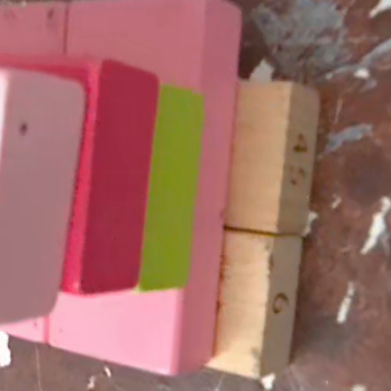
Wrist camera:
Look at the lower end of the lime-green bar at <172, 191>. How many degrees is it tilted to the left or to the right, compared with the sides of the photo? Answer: 5° to the left
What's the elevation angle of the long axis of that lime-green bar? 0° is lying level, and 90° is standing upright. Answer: 1°
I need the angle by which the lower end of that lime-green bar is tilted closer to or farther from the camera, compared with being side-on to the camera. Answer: 1° farther from the camera
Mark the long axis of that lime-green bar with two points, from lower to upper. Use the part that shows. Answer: <163, 292> and <181, 86>
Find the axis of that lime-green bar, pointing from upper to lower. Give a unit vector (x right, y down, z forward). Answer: (-0.09, 1.00, 0.02)
